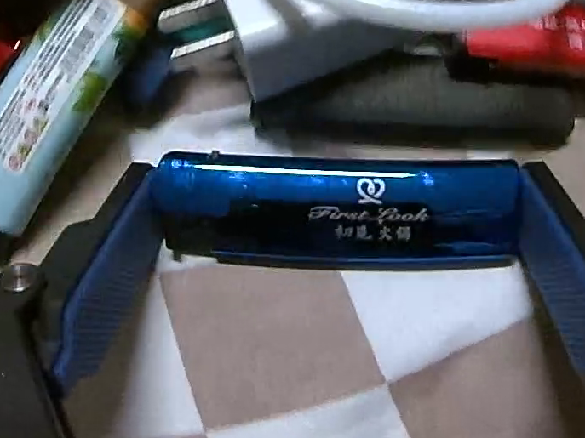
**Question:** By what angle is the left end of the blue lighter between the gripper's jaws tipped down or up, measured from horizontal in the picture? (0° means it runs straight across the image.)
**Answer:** Up by 2°

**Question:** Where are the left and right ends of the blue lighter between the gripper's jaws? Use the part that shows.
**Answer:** (146,200) and (519,216)

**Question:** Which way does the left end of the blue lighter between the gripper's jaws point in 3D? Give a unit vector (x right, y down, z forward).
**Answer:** x=-0.99, y=-0.06, z=0.08

